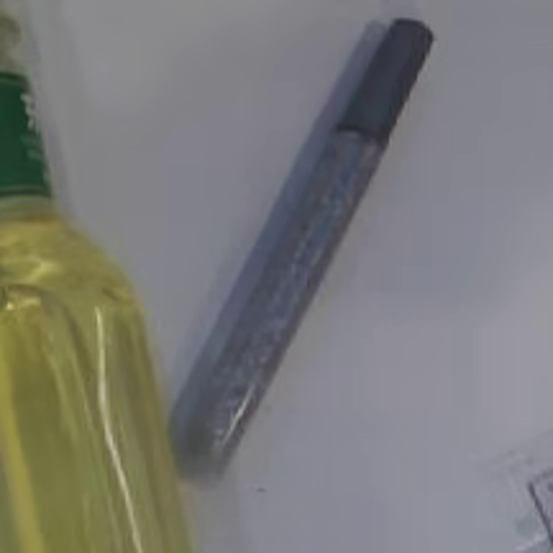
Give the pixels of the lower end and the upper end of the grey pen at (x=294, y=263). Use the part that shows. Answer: (x=185, y=473) and (x=419, y=23)
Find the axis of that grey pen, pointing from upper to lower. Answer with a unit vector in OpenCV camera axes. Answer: [-0.41, 0.85, -0.32]
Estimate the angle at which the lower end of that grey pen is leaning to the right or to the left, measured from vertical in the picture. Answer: Left by 28 degrees.
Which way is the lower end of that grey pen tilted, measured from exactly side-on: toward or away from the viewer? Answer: Toward.
